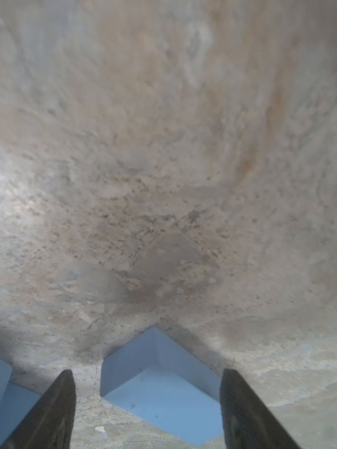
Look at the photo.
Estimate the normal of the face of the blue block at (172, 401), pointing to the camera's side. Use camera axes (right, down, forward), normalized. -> x=0.15, y=0.46, z=-0.87
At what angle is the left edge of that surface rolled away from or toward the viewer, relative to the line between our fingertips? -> Toward the viewer by 5 degrees.
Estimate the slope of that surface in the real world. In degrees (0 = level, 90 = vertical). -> 2 degrees.
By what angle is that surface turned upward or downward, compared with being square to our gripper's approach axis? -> Downward by 4 degrees.
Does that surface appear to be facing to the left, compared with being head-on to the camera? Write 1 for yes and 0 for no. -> 0
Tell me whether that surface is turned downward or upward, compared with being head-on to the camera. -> Downward.
